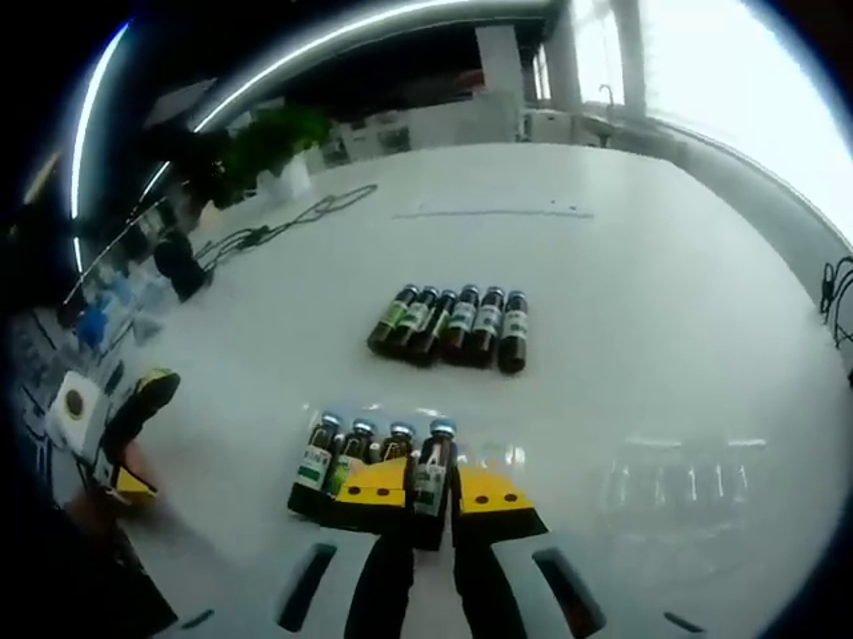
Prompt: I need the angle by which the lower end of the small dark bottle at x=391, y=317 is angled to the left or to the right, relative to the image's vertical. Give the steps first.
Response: Ends: lower x=370, y=349; upper x=413, y=284
Result: 34° left

